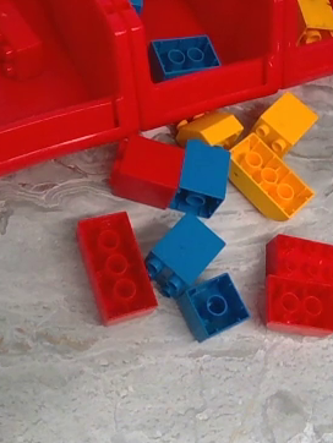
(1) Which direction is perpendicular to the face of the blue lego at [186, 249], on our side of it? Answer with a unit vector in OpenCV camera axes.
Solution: [0.23, -0.39, -0.89]
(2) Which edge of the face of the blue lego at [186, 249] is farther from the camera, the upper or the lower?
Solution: upper
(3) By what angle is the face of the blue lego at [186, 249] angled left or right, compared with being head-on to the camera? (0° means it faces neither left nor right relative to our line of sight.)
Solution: 17° right
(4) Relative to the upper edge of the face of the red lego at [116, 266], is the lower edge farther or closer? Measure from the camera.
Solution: closer
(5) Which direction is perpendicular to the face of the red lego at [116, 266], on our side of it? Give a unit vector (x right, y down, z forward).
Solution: [0.18, -0.40, -0.90]
